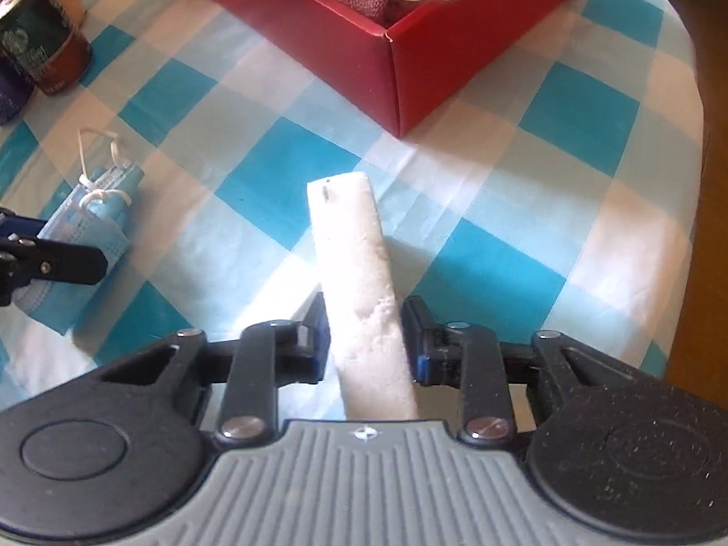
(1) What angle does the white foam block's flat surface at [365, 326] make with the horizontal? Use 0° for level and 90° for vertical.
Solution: 5°.
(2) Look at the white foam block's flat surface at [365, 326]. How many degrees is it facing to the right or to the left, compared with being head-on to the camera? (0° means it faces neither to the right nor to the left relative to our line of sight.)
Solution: 2° to the left.
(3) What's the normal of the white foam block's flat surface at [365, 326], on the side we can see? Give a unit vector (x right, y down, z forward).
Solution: (-0.04, -0.24, -0.97)
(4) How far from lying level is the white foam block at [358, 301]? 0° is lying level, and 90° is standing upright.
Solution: 2°.
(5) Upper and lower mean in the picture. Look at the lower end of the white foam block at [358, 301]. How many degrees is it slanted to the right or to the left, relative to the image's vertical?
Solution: 12° to the right.
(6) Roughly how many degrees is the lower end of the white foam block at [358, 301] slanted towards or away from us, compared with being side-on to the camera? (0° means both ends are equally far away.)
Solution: 11° towards us.
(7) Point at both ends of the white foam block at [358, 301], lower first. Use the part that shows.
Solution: [386, 425] and [332, 176]
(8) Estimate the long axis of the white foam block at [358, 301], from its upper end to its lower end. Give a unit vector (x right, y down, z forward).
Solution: (0.21, 0.95, -0.24)
